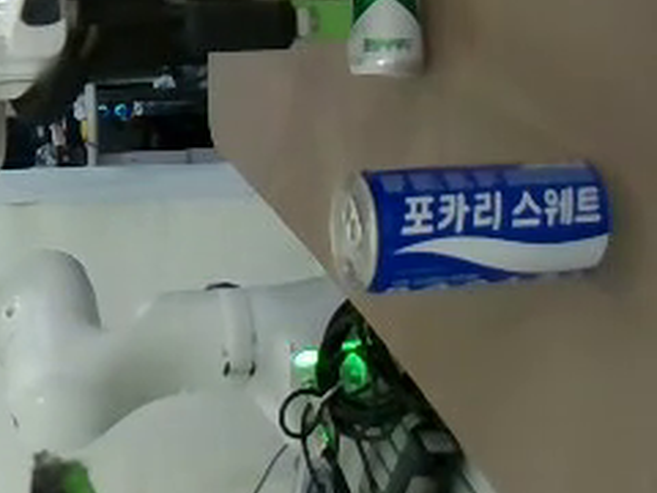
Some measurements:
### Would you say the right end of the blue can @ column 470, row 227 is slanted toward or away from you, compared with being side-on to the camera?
away

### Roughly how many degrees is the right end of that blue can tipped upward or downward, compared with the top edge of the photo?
up by 6°

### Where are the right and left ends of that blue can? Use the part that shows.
column 608, row 213 and column 331, row 240

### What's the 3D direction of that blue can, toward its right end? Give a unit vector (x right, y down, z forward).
x=0.94, y=-0.08, z=0.33

